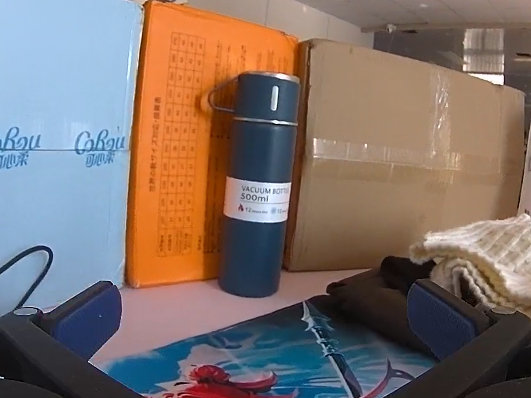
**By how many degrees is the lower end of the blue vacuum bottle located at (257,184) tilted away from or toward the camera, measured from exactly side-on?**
away by 8°

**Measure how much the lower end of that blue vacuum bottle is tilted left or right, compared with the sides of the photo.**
left by 7°

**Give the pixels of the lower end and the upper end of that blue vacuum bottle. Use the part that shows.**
(244,296) and (271,72)

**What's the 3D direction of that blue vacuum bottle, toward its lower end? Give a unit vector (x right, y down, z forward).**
(-0.12, 0.98, 0.16)

